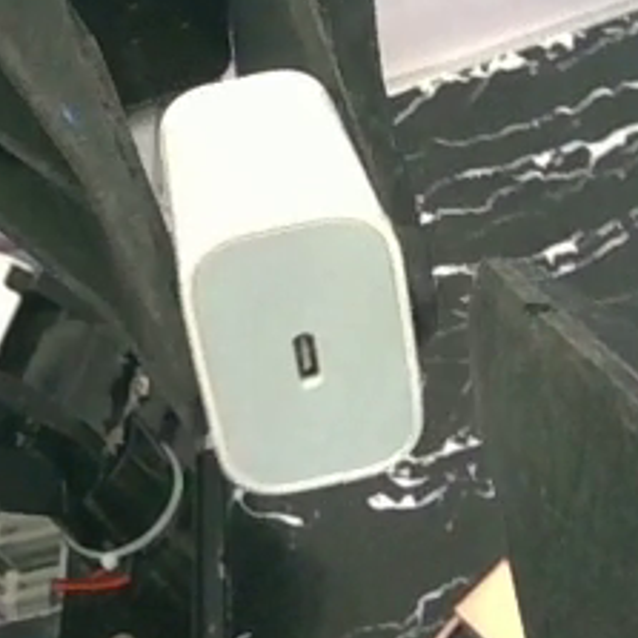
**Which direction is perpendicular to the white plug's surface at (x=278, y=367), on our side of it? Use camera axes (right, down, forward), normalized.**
(0.15, 0.55, -0.82)

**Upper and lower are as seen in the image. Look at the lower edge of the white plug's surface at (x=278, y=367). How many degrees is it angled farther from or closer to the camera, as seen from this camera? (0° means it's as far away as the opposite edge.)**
36° farther

